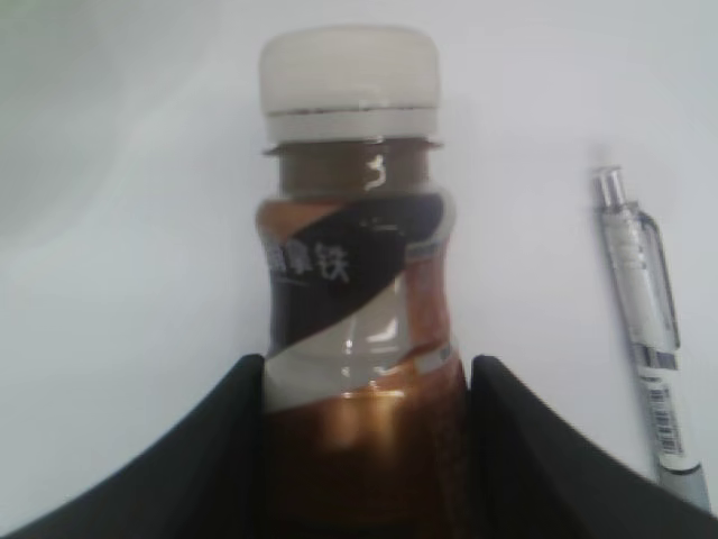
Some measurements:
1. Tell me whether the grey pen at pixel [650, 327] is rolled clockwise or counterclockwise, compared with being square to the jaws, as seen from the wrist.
CCW
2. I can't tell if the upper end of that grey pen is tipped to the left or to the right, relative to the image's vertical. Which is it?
left
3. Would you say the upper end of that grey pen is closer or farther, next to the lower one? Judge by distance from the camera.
closer
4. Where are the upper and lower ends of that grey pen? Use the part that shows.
[616, 164] and [688, 510]
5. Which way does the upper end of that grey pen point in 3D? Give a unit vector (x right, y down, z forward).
x=-0.25, y=-0.96, z=-0.12
